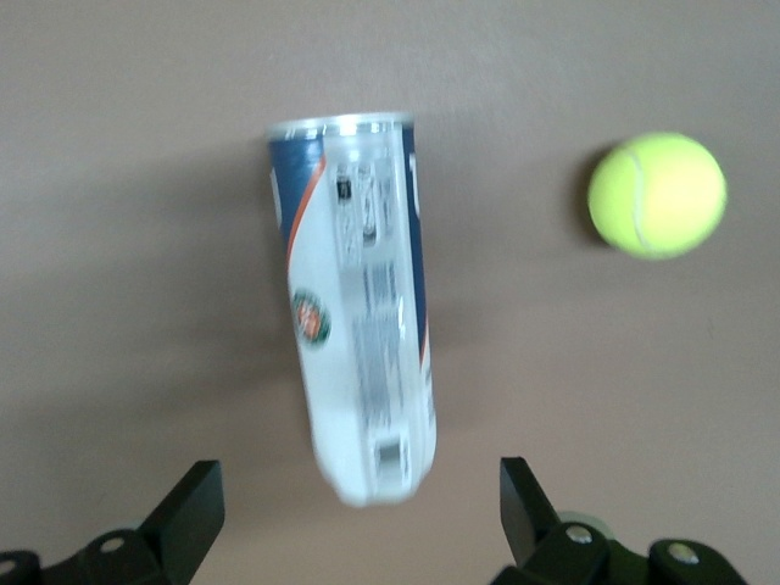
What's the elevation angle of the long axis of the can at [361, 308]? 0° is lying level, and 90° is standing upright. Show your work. Ends: lower [374, 504]; upper [348, 115]
Axis, upper to lower (right, down, forward): [0.04, 0.95, 0.30]
Up: [0.07, 0.30, -0.95]
Result: 1°
